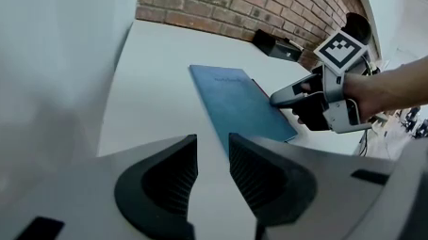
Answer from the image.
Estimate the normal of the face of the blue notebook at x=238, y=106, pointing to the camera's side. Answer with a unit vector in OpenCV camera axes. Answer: [0.32, -0.57, -0.76]
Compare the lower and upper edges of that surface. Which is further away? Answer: Upper
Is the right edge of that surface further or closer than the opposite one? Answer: Further
